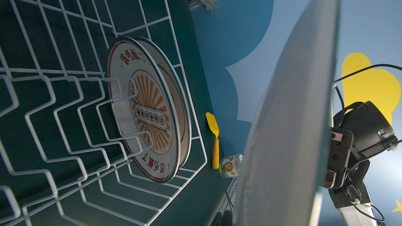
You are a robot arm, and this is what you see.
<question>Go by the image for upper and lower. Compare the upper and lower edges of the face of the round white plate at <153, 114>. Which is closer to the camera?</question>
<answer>Upper.</answer>
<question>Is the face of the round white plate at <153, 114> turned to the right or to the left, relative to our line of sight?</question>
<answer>Left.</answer>
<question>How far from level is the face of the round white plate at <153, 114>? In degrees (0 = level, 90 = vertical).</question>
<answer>69°.</answer>
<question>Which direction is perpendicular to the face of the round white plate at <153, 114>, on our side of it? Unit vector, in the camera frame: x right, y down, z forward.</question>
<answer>x=-0.73, y=0.25, z=-0.63</answer>
